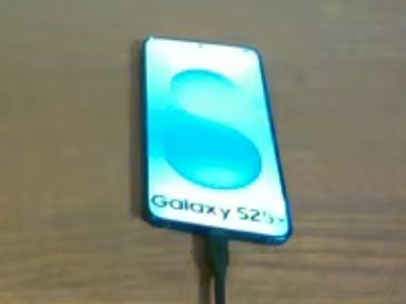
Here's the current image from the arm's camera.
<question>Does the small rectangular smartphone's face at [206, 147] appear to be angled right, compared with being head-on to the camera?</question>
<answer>yep</answer>
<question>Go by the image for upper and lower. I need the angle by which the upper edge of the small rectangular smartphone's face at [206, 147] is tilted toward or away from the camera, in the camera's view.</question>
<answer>43 degrees away</answer>
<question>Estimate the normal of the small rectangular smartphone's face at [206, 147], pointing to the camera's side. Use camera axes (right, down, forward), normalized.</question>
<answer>(0.29, -0.65, -0.70)</answer>
